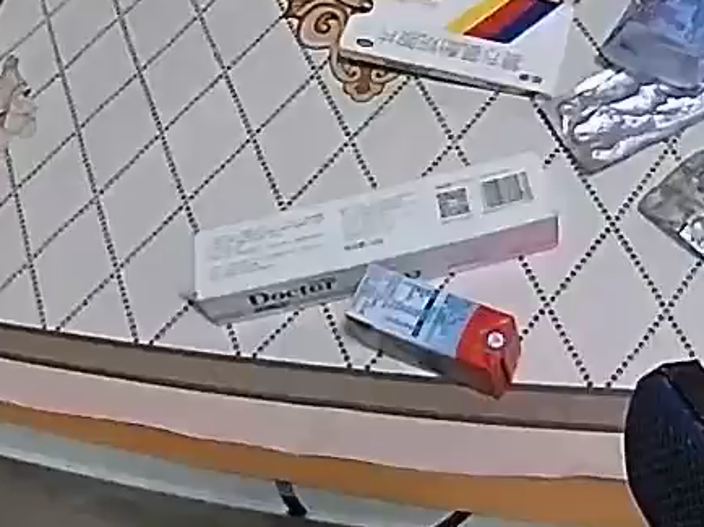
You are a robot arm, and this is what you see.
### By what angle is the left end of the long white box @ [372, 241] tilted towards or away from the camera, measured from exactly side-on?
away by 5°

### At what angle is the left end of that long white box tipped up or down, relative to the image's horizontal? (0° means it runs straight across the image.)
down by 14°

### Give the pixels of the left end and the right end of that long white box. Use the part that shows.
[188, 284] and [555, 194]

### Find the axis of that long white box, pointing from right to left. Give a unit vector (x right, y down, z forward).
x=-0.97, y=0.23, z=0.10

